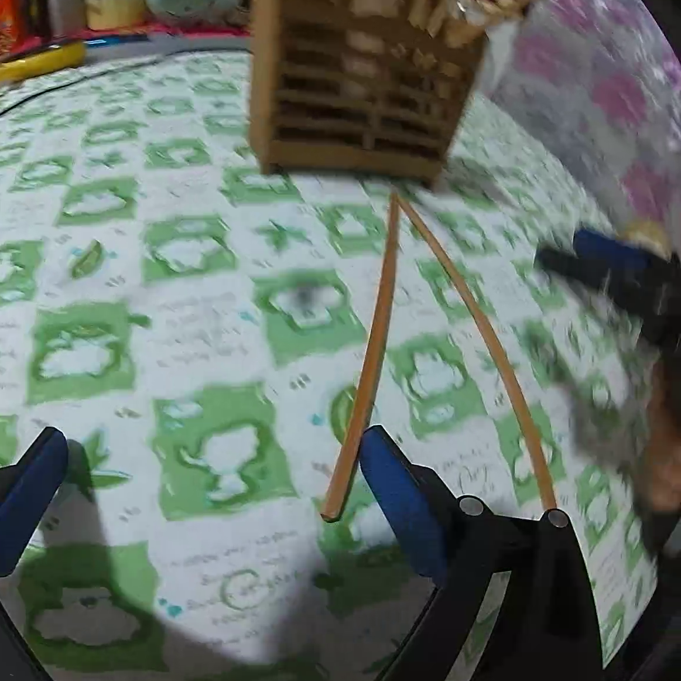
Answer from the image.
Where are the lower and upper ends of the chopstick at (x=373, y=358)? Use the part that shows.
(x=326, y=521) and (x=396, y=190)
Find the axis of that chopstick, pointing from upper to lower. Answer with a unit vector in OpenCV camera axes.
(-0.22, 0.75, -0.62)
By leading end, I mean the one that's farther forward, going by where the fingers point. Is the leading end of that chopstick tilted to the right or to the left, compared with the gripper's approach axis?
Right
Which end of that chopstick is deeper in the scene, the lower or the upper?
Upper
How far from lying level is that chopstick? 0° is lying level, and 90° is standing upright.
0°
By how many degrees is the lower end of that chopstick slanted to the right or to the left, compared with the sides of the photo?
Left by 12°
